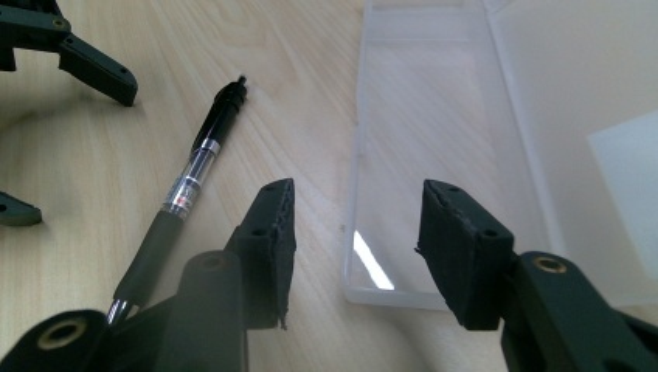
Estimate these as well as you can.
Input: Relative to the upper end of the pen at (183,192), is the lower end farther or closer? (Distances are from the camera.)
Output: closer
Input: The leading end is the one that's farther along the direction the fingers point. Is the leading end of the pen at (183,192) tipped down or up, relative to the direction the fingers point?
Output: up
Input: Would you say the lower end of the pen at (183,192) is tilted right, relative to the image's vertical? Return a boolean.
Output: false
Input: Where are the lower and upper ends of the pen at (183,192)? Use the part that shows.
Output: (116,326) and (242,76)
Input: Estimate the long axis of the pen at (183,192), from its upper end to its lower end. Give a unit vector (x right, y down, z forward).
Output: x=-0.18, y=0.82, z=-0.54
